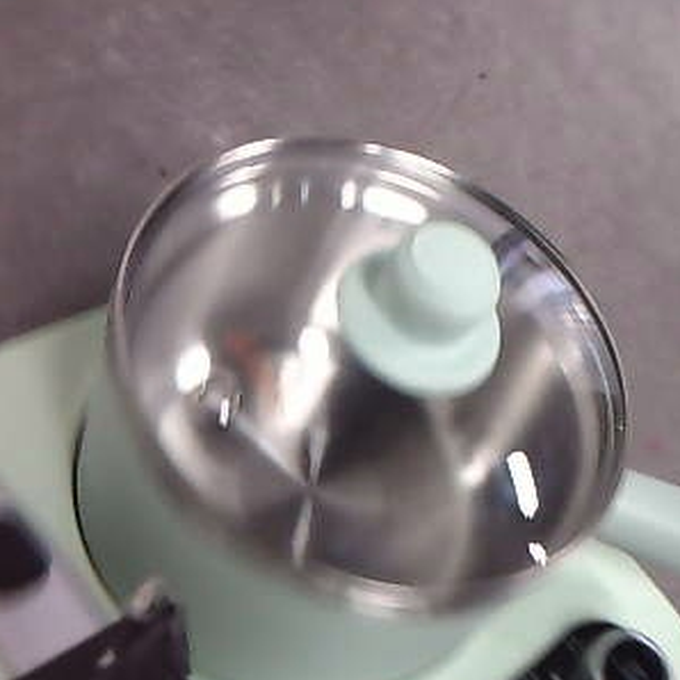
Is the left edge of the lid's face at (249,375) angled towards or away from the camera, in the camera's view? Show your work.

Normal (right, down, forward): (0.23, -0.55, -0.80)
Result: towards

